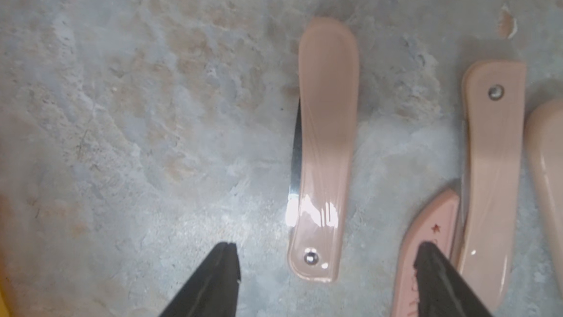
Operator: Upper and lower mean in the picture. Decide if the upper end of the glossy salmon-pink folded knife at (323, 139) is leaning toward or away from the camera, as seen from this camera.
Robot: toward the camera
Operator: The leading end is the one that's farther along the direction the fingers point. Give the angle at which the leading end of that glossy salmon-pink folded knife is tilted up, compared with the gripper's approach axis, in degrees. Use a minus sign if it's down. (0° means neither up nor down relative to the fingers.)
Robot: 72
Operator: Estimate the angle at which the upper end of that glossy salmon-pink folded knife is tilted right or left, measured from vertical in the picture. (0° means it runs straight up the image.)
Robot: right by 5 deg
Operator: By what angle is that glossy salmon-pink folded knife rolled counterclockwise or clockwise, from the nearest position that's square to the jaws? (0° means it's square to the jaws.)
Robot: clockwise by 6 deg
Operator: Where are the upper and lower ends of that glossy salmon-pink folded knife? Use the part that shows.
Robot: (334, 18) and (309, 280)
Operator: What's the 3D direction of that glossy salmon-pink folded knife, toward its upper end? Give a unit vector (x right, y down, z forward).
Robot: (0.06, -0.91, -0.40)
